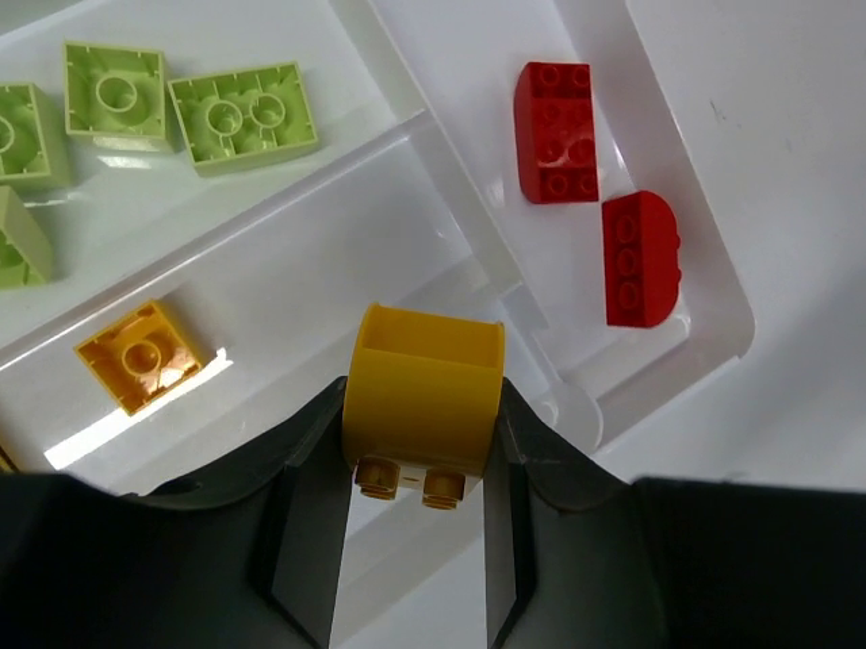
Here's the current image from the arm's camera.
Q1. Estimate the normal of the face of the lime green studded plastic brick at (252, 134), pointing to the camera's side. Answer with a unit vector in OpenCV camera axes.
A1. x=0.28, y=0.15, z=-0.95

